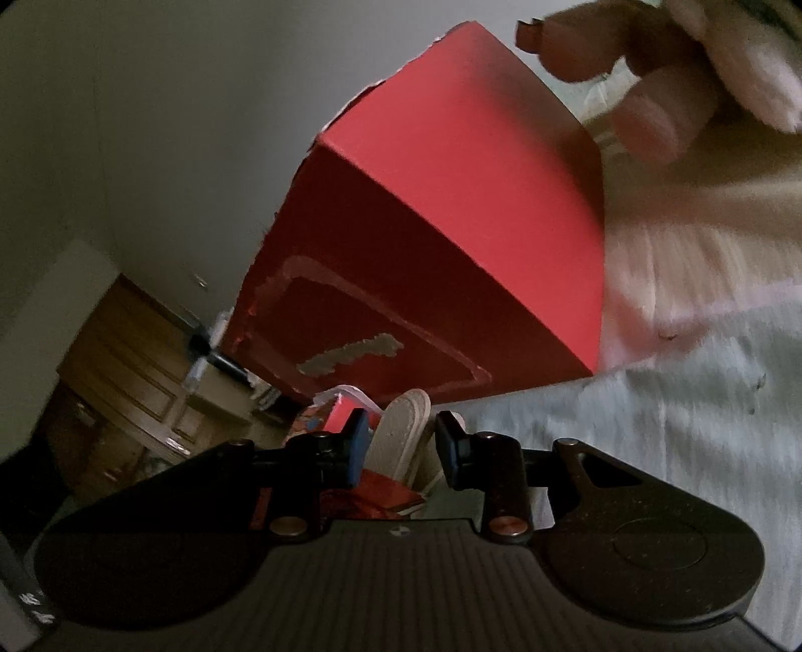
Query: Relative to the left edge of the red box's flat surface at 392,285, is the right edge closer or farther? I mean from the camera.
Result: closer
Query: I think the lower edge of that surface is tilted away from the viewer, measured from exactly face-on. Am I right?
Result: yep
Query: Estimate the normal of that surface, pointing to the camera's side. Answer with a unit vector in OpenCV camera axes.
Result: [-0.35, 0.78, -0.51]
